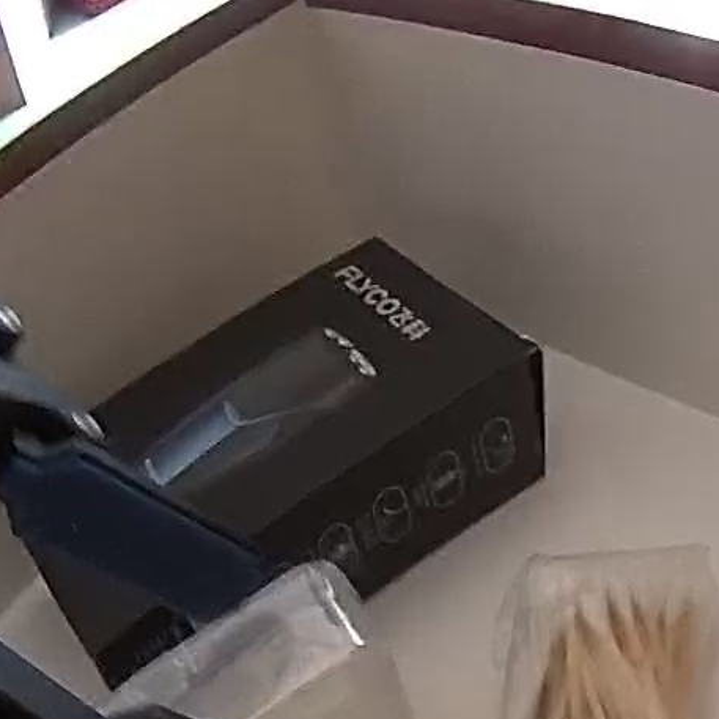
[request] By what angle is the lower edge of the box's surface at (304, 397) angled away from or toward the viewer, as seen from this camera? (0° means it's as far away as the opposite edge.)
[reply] 47 degrees toward
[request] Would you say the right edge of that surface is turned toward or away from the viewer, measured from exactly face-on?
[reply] toward
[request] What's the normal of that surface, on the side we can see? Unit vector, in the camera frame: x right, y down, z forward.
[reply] (-0.22, -0.73, -0.65)
